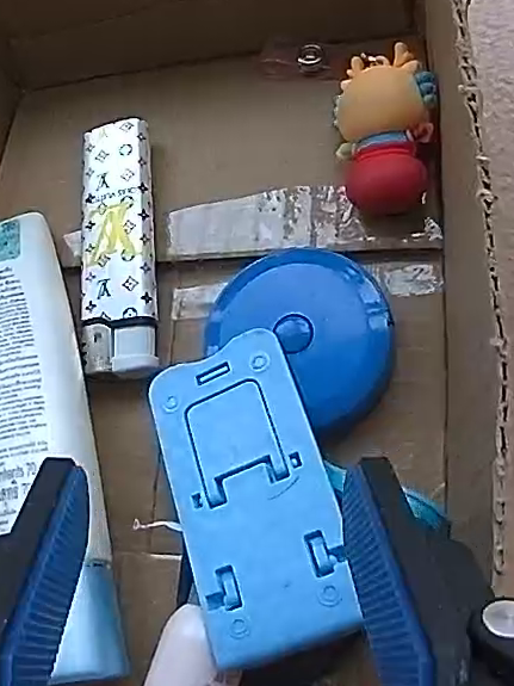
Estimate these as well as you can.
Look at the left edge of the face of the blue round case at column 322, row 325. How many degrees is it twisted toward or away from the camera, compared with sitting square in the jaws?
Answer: away from the camera by 21 degrees
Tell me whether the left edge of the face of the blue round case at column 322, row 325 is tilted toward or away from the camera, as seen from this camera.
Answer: away from the camera
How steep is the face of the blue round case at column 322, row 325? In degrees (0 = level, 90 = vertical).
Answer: 1 degree
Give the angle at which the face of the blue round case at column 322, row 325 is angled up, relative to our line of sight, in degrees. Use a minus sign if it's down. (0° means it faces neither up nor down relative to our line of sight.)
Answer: 20
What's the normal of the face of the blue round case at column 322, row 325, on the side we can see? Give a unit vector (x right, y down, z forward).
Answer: x=-0.29, y=-0.31, z=-0.90
